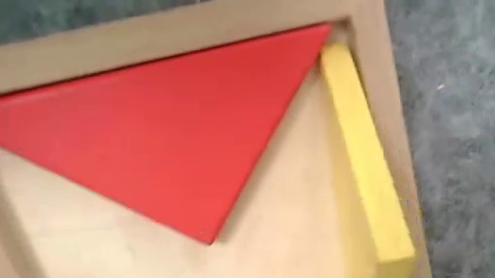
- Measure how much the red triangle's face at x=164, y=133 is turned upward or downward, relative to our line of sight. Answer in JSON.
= {"direction": "down", "degrees": 1}
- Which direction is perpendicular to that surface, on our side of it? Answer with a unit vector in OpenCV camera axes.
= (0.10, 0.03, -0.99)
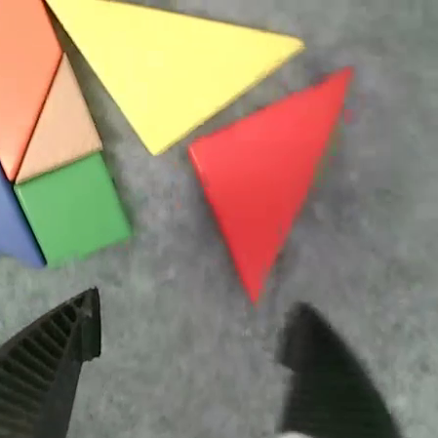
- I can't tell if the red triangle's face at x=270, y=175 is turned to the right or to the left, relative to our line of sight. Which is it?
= Right.
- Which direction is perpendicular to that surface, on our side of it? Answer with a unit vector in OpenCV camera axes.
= (0.29, 0.19, -0.94)
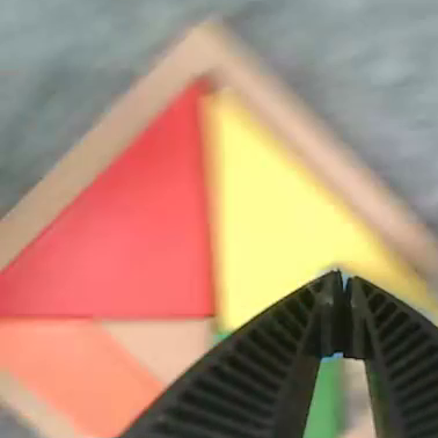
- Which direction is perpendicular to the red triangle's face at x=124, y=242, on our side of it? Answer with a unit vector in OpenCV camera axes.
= (-0.18, 0.09, -0.98)
